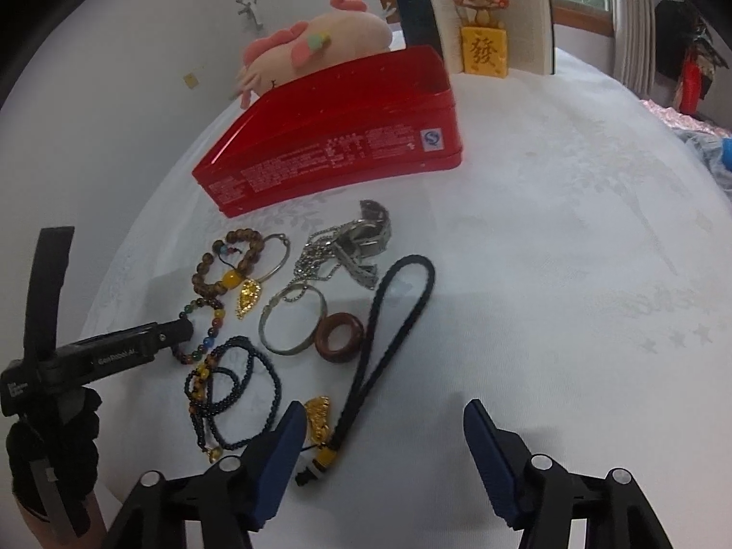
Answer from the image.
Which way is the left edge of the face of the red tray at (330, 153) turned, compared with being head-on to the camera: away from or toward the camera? away from the camera
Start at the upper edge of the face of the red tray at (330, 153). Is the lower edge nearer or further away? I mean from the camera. further away
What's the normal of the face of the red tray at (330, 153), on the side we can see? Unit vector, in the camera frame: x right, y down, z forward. [-0.09, 0.80, -0.59]
